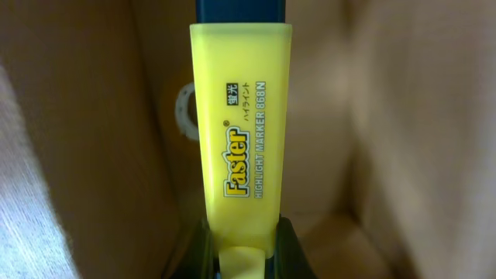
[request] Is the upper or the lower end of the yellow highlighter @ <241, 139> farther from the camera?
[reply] the lower end
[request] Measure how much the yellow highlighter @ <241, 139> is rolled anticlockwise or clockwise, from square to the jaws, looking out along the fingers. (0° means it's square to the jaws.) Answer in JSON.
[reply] {"direction": "anticlockwise", "degrees": 2}
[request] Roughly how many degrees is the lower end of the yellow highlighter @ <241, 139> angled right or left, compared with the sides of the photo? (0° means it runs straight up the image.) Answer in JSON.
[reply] {"direction": "right", "degrees": 2}
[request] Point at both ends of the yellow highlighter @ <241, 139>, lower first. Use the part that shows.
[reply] <246, 278> and <236, 0>
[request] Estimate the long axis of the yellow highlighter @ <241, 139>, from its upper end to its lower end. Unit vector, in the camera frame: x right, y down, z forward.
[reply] (0.03, 0.94, 0.33)
